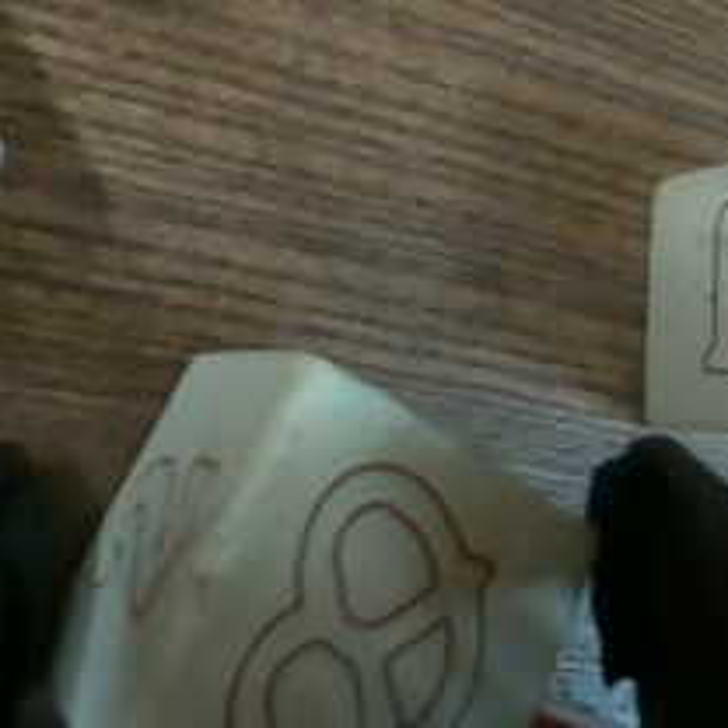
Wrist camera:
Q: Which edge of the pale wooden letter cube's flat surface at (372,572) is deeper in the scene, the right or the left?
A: the right edge
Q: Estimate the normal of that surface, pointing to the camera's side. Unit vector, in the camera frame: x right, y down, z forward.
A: x=0.37, y=0.02, z=-0.93
